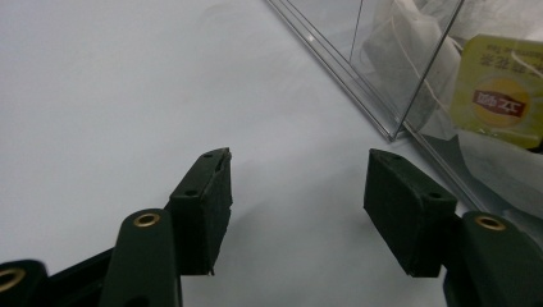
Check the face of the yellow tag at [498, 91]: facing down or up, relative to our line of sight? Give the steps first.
Normal (right, down, forward): [-0.90, 0.32, -0.30]
Result: down

